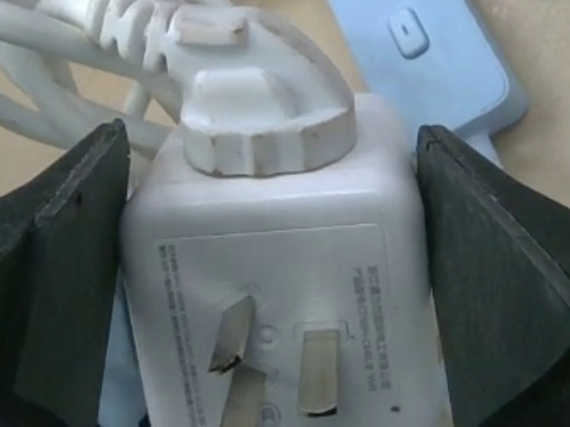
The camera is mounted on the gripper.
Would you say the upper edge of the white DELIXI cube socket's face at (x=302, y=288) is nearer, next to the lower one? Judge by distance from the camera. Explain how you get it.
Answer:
Normal (right, down, forward): (-0.07, 0.45, -0.89)
Result: Yep
